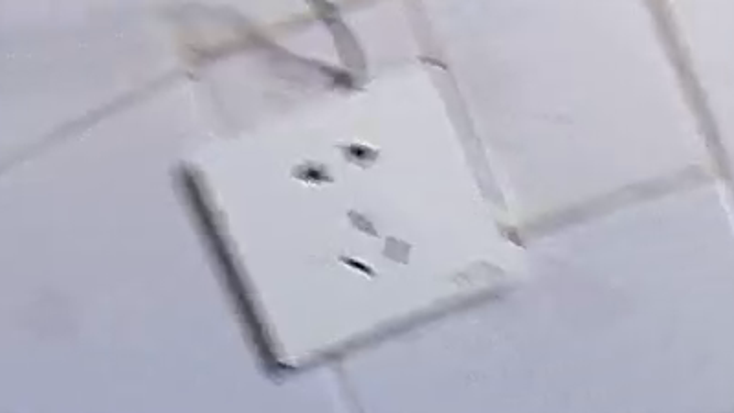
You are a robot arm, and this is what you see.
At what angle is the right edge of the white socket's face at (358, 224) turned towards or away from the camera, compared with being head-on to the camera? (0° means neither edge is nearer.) 3° towards
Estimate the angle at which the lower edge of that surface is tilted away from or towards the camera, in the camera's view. 5° towards
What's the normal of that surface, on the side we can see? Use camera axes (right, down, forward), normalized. (-0.05, -0.11, -0.99)
